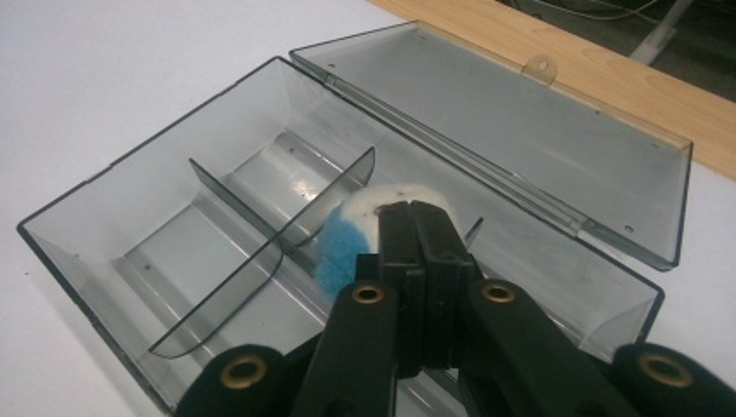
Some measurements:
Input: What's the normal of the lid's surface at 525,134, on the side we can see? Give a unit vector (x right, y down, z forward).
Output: [0.00, -0.52, -0.86]
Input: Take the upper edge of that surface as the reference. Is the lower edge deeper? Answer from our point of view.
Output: no
